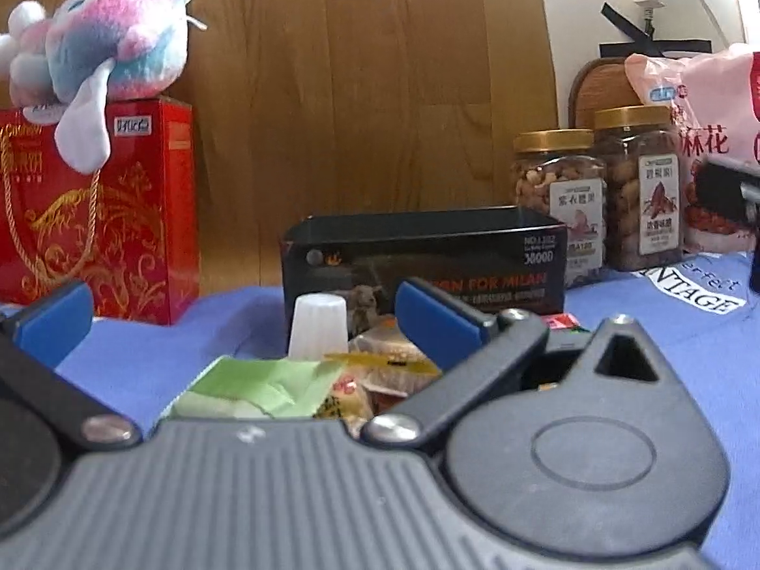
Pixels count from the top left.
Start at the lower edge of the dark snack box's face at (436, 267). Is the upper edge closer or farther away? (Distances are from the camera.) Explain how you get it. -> Normal (right, down, forward): (0.01, 0.25, -0.97)
Result: closer
